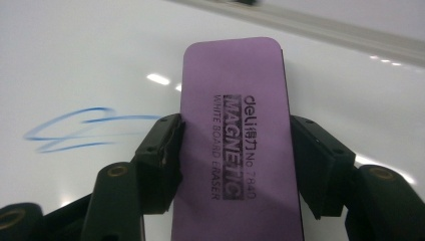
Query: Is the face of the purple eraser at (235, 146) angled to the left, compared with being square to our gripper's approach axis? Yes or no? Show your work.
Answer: Normal (right, down, forward): (-0.11, -0.30, -0.95)
Fingers: (-0.01, -0.31, 0.95)
Result: Yes.
